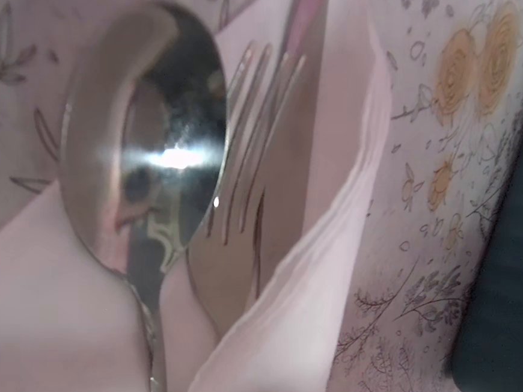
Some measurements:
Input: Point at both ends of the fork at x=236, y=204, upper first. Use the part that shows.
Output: x=270, y=43 and x=208, y=334
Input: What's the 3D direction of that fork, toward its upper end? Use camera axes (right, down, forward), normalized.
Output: [0.24, -0.97, 0.08]
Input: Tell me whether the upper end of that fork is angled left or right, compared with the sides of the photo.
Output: right
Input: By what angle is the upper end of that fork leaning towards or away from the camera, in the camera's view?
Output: away from the camera by 3°
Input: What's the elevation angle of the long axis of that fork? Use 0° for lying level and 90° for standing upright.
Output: 0°
